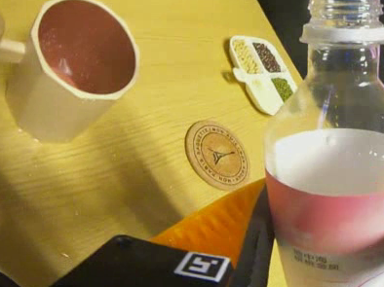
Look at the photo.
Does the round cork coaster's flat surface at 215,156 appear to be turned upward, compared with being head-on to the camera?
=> Yep
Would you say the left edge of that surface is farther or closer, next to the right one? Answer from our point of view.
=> Closer
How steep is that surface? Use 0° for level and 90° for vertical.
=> 2°
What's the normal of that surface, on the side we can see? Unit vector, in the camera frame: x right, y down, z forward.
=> [0.47, -0.39, -0.79]
